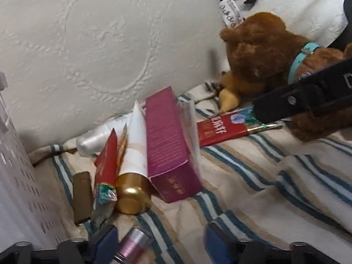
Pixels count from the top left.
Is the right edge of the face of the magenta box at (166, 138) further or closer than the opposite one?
Closer.
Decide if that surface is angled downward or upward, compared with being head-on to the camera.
Upward.
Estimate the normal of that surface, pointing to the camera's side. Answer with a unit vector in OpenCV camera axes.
[-0.42, -0.73, -0.53]
